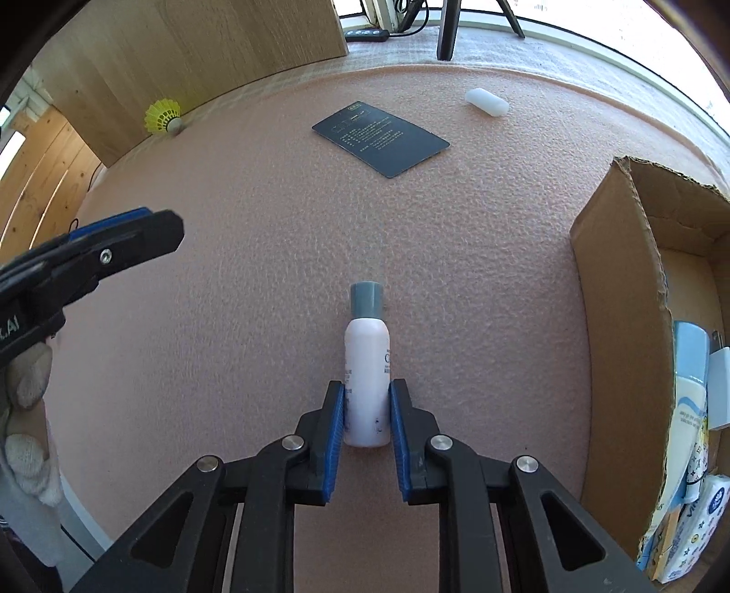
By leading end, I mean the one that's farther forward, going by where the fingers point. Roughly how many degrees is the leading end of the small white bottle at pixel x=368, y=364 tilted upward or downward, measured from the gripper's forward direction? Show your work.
Ends: upper x=367, y=281; lower x=369, y=447
Axis, lower to upper (right, down, forward): x=-0.01, y=-0.94, z=0.33
Fingers: x=0.00, y=-0.19, z=0.98
Result: up by 60°
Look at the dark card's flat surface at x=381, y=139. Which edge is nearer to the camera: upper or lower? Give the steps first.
Normal (right, down, forward): x=-0.23, y=-0.31, z=-0.92
Result: lower
